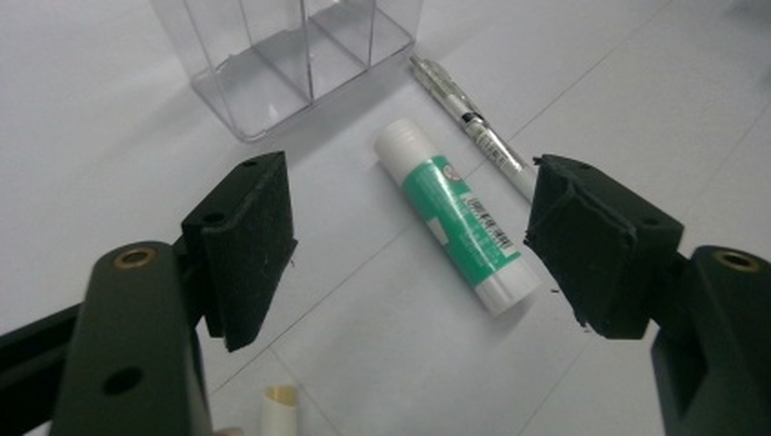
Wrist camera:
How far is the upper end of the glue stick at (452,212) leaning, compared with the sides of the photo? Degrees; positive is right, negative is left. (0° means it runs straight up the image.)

-37

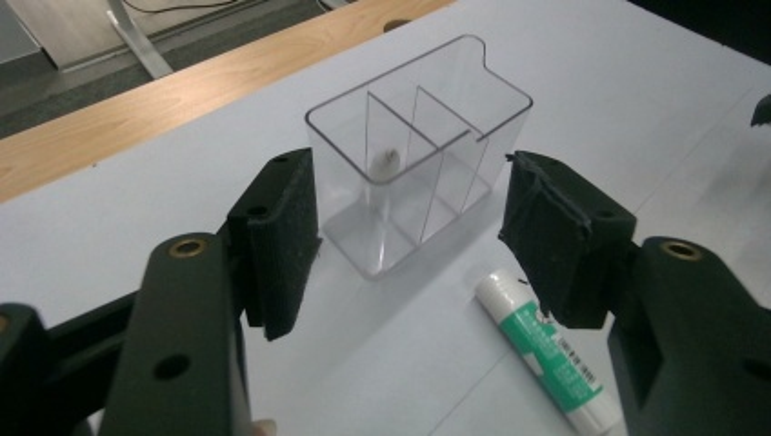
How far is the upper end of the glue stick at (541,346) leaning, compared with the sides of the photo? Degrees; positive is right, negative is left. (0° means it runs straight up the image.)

-37

